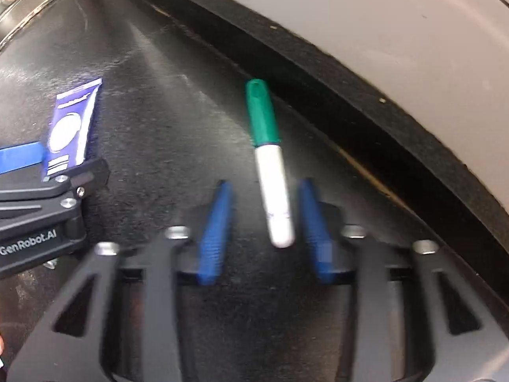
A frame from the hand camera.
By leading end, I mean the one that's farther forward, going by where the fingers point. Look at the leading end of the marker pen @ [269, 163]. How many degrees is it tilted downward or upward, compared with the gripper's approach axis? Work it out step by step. Ends: upper [255, 79]; lower [283, 247]
Axis, lower to upper (right, down, forward): x=-0.13, y=-0.96, z=0.23
Fingers: x=0.05, y=-0.50, z=0.87
Result: upward by 47 degrees
